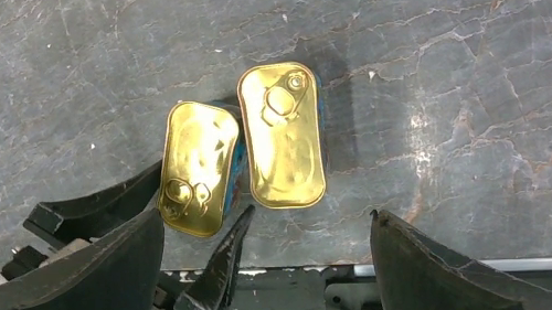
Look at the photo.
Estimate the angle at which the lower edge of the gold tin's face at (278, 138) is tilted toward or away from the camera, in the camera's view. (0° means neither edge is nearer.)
Away by 8°
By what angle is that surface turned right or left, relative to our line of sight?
Left by 14°
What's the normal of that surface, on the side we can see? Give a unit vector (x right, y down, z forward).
(-0.25, 0.16, -0.96)
